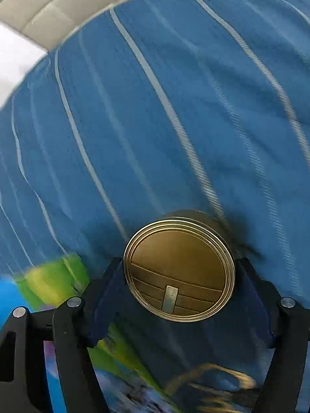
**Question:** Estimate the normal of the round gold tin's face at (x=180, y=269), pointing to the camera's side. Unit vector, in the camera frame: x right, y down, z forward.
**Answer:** [-0.36, 0.19, -0.91]

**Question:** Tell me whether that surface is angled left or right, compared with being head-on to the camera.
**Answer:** left

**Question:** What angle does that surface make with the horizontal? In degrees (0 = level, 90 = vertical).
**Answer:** 5°

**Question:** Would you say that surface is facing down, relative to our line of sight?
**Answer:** yes

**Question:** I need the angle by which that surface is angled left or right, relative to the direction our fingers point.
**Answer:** left by 15°

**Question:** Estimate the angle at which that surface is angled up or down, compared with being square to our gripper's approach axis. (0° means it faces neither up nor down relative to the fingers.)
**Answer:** up by 3°

